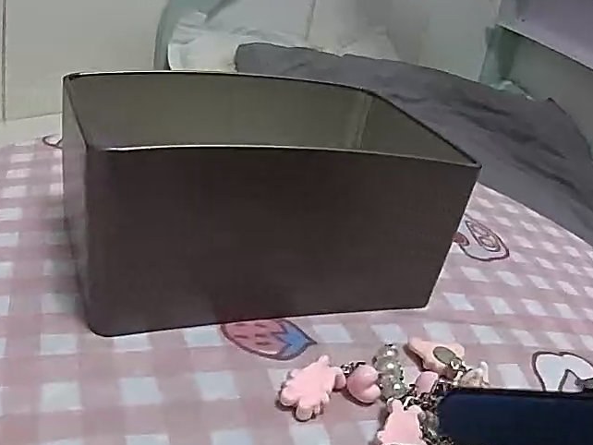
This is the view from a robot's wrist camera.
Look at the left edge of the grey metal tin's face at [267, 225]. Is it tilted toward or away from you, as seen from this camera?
Toward
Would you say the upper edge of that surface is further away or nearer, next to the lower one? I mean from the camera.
Nearer
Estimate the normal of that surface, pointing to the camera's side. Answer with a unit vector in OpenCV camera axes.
[0.40, 0.49, -0.78]
